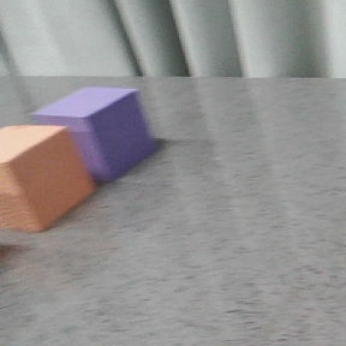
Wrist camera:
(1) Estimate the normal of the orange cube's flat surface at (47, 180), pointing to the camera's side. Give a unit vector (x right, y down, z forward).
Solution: (0.76, 0.05, -0.65)
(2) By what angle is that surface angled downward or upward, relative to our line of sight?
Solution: 4 degrees down
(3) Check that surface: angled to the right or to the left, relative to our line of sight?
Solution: right
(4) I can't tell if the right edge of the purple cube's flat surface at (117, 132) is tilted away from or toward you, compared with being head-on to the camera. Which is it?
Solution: away
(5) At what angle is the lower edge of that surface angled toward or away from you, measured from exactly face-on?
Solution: 5 degrees away
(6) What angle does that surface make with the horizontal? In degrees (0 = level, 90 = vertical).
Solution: 89 degrees
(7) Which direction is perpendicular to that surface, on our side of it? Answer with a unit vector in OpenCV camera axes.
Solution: (0.75, 0.09, -0.65)
